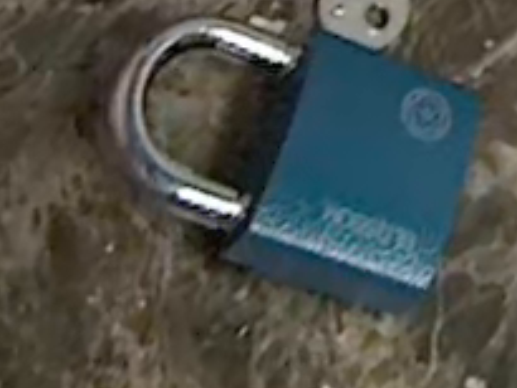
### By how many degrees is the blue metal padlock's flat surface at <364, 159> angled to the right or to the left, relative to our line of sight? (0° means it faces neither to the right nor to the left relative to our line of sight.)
28° right

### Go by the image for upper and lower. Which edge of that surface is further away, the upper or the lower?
upper

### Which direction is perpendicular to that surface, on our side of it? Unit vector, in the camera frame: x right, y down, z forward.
[0.40, -0.34, -0.85]

